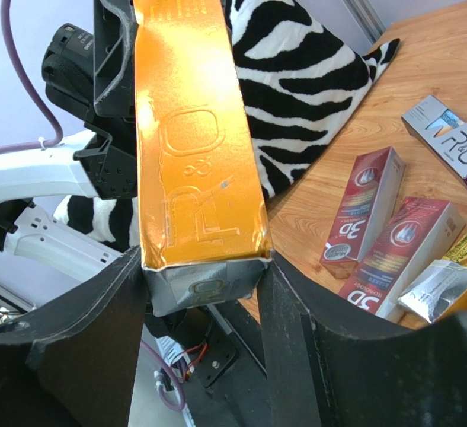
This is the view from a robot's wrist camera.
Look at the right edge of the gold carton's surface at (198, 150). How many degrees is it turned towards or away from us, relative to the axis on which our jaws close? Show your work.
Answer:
Normal (right, down, forward): (0.03, -0.44, -0.90)
Line between the fingertips: (1.00, -0.01, 0.07)
Result: 2 deg towards us
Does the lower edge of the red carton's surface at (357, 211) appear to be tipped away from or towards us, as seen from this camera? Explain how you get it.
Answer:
Normal (right, down, forward): (-0.67, -0.61, -0.42)
Result: towards us
